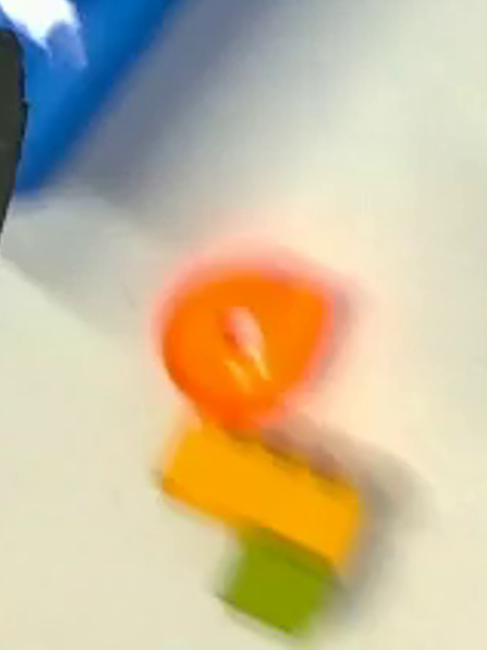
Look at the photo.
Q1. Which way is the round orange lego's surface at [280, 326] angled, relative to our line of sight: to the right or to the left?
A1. to the left

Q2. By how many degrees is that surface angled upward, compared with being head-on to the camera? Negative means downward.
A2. -8

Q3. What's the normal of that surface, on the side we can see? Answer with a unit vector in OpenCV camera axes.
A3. x=-0.31, y=0.13, z=-0.94

